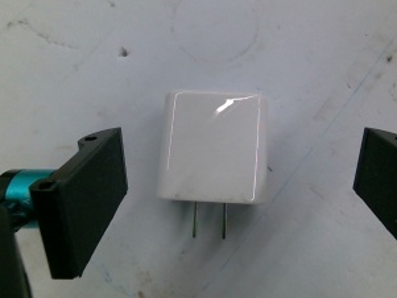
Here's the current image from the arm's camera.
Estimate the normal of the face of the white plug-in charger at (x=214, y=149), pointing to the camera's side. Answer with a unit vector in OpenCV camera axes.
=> [-0.07, -0.19, -0.98]
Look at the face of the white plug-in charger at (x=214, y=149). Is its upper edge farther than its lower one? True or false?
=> true
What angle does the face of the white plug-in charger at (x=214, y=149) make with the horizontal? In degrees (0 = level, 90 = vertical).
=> 1 deg
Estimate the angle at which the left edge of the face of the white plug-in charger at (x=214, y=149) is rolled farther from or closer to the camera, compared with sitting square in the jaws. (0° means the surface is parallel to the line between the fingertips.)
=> 1 deg farther
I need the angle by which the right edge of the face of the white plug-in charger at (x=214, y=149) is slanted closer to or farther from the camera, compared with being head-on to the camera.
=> 1 deg closer
